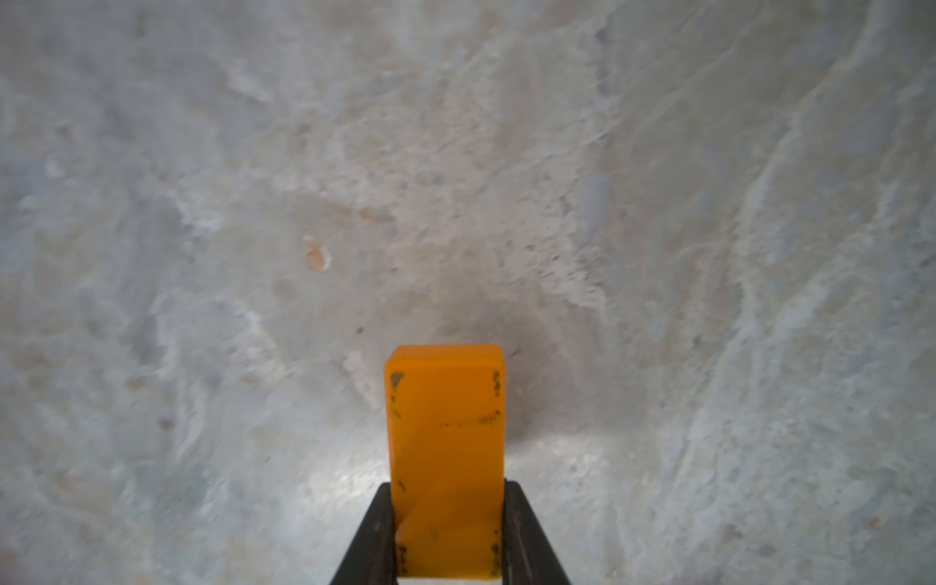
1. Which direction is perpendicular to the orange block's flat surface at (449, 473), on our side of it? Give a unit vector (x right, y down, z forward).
(0.00, 0.11, -0.99)
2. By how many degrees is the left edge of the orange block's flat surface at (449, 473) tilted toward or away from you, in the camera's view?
away by 4°
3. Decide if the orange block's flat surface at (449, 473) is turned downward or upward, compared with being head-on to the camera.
down
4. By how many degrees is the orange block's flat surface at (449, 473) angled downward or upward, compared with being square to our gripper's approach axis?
up by 17°
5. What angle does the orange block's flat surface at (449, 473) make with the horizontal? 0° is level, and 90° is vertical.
2°
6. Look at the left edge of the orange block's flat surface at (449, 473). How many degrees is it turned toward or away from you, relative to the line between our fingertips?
away by 4°
